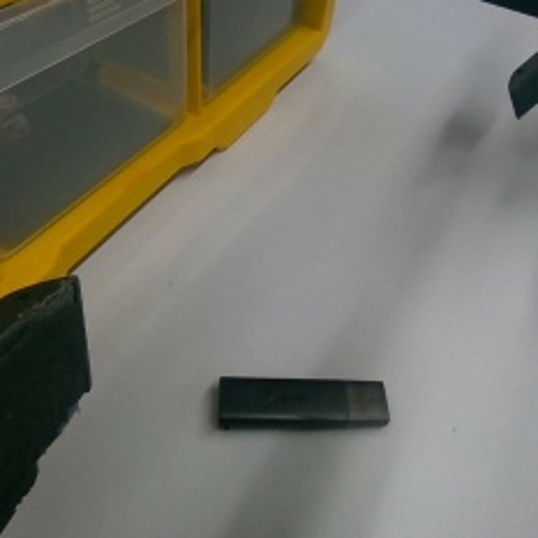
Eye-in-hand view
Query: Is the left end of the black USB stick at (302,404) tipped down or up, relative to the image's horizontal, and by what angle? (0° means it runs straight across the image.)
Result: 2° up.
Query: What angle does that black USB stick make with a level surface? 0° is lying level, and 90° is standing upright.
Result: 2°.
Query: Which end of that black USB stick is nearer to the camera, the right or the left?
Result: Left.
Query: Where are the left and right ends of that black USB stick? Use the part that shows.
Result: (217,401) and (388,407)
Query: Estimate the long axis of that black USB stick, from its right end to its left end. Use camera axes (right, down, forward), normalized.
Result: x=-0.99, y=-0.08, z=-0.11
